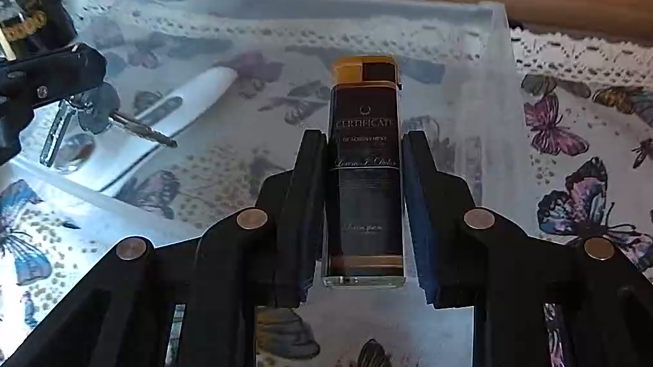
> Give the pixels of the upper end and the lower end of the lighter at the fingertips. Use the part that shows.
x=362, y=55 and x=366, y=287
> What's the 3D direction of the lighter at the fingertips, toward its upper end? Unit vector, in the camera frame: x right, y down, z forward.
[0.03, -0.93, 0.37]
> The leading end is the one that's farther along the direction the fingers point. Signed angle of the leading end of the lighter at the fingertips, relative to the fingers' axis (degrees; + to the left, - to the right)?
1
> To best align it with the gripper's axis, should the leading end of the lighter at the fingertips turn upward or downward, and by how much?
Turn it 34 degrees downward.
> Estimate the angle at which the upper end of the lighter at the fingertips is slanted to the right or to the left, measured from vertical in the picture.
1 degree to the left.
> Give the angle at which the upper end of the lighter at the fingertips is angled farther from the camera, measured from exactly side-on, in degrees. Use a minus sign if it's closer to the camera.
26
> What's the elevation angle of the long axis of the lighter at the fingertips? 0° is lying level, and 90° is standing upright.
11 degrees.
